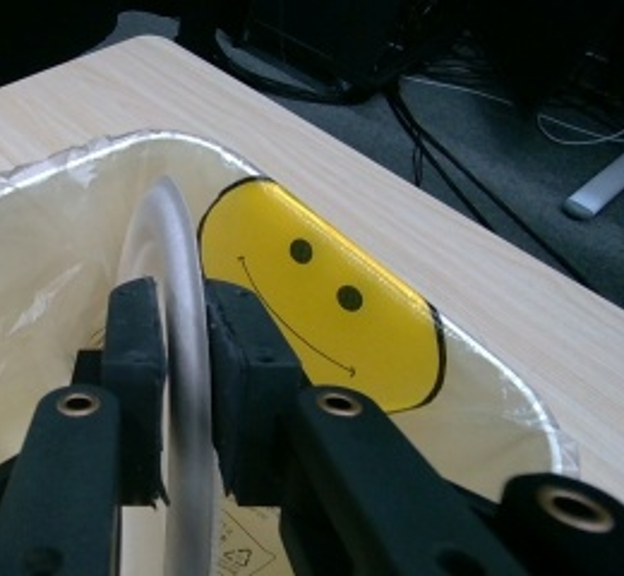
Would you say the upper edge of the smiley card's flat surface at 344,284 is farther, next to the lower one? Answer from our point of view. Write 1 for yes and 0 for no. 0
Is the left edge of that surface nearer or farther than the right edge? farther
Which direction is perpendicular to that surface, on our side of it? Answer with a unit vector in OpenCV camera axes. (-0.44, 0.18, -0.88)
